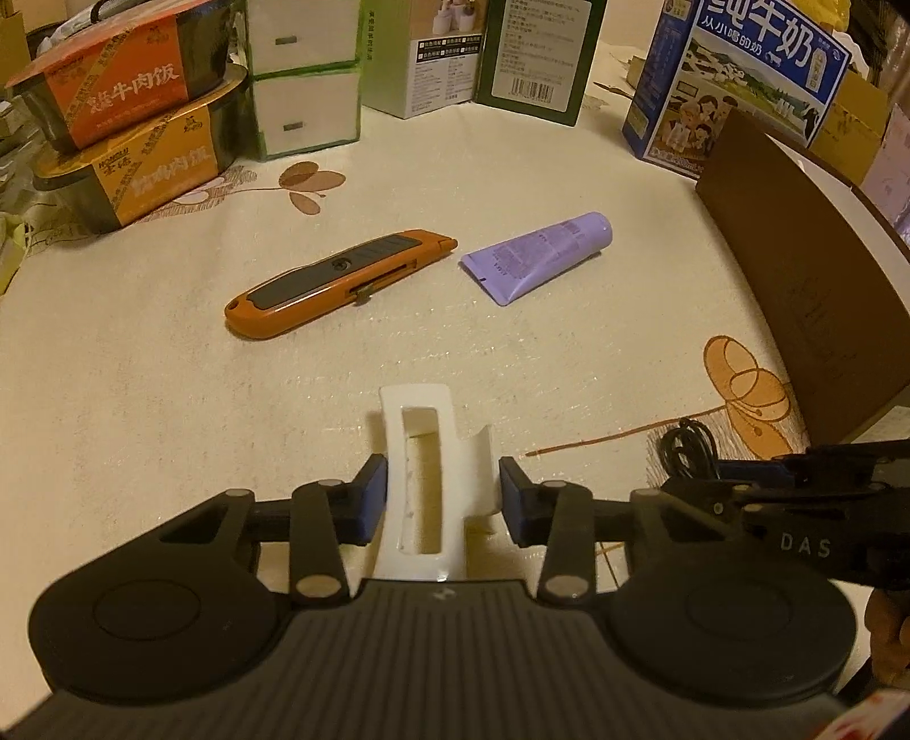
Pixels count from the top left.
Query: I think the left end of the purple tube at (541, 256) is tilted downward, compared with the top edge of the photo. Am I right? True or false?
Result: True
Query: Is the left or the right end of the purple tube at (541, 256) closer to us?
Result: The left end
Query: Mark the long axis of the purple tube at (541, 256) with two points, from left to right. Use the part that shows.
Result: (473, 290) and (609, 223)
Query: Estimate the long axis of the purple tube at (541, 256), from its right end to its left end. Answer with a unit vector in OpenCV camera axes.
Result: x=-0.85, y=0.48, z=-0.21
